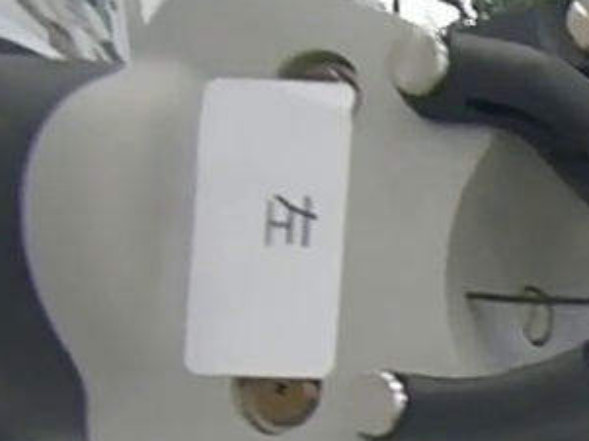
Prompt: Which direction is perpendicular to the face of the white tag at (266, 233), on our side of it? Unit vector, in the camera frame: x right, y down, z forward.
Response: (-0.62, -0.36, -0.70)

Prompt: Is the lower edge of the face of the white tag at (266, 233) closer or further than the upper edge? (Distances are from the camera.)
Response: closer

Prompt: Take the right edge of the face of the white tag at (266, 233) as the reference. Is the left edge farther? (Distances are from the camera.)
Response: yes

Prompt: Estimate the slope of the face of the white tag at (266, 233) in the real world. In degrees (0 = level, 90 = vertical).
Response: 67 degrees

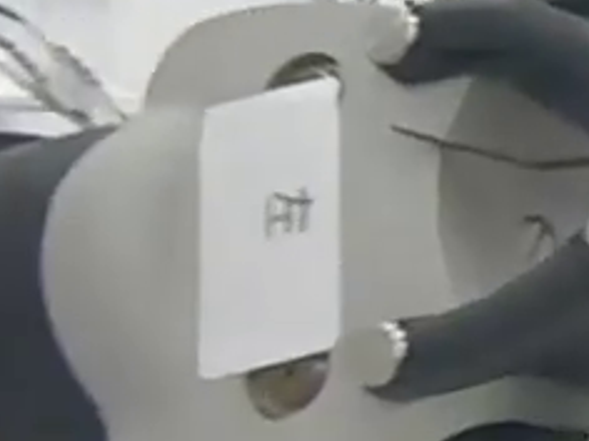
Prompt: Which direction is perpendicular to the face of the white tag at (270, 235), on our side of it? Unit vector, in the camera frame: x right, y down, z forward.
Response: (-0.70, -0.28, -0.65)

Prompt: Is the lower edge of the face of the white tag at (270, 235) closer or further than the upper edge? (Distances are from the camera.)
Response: closer

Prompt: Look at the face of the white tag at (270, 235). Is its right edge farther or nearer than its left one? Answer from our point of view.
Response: nearer

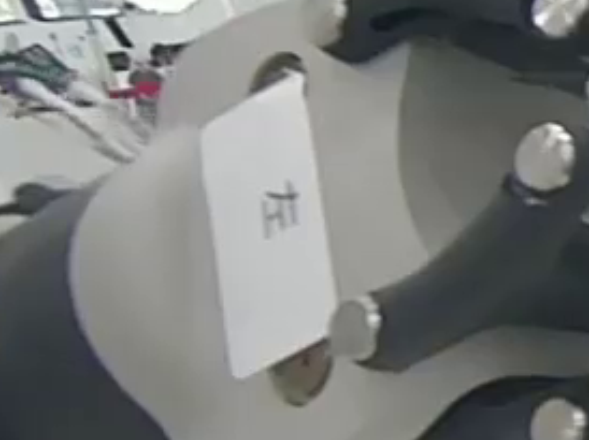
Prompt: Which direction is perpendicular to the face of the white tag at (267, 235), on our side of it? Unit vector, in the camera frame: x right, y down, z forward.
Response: (-0.84, -0.18, -0.50)

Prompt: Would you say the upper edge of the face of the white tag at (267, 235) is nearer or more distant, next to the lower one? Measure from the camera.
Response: more distant

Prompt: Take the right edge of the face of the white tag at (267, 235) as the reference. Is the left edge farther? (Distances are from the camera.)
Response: yes

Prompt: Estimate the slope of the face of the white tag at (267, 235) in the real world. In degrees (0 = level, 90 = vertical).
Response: 62 degrees

